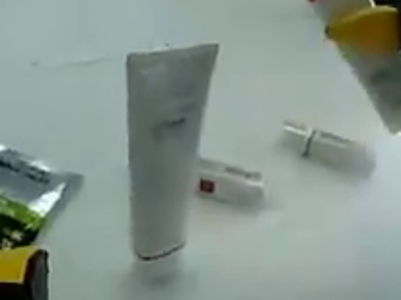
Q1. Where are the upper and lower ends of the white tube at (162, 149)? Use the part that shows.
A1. (175, 37) and (154, 261)

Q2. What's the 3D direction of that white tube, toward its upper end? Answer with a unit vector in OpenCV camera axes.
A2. [0.13, -0.83, -0.54]

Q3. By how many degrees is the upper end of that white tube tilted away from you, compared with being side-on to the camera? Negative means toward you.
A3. -36

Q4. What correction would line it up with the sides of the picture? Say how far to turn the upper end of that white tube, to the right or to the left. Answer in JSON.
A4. {"turn": "left", "degrees": 5}

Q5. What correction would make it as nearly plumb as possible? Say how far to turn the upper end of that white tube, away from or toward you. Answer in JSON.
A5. {"turn": "toward", "degrees": 3}

